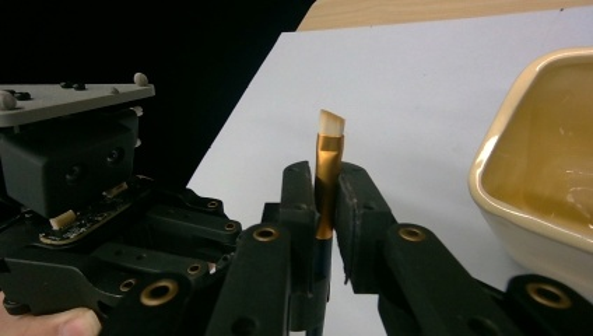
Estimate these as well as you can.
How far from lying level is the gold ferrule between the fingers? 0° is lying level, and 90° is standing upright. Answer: 23 degrees
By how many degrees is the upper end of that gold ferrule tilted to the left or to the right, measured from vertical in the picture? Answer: right by 2 degrees
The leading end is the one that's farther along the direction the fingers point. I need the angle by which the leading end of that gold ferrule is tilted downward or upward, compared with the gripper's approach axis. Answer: up by 71 degrees
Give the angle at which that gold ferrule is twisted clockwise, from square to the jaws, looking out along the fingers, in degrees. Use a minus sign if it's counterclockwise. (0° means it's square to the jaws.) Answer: 2
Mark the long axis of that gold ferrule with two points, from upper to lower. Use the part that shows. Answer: x=329, y=135 and x=325, y=239
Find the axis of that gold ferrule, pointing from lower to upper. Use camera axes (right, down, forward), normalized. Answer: x=0.04, y=-1.00, z=0.01
